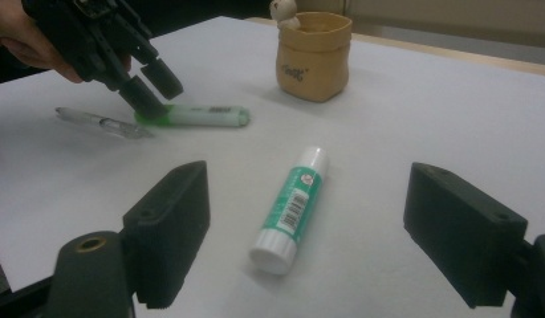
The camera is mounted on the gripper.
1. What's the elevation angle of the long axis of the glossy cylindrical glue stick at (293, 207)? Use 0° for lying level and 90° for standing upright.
1°.
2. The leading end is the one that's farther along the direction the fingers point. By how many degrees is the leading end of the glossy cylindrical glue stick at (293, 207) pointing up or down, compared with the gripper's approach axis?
Up by 25°.
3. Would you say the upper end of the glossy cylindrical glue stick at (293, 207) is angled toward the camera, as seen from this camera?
No.
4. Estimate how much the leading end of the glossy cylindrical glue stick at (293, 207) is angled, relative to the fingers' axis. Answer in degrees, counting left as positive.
-23
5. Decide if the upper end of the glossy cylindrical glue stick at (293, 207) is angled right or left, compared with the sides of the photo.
Right.
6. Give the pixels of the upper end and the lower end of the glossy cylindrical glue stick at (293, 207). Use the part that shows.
(319, 147) and (265, 271)
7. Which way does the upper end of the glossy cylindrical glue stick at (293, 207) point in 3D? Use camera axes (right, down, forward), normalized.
(0.38, -0.63, 0.68)
